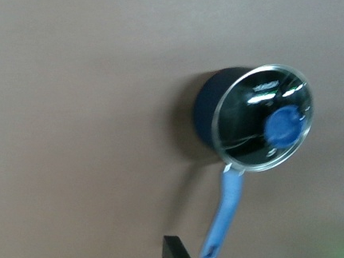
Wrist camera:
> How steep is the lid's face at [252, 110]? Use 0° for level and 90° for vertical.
15°
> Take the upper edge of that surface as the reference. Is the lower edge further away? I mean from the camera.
yes
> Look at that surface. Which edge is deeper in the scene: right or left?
right
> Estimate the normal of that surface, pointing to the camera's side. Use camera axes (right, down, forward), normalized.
[0.13, 0.22, -0.97]
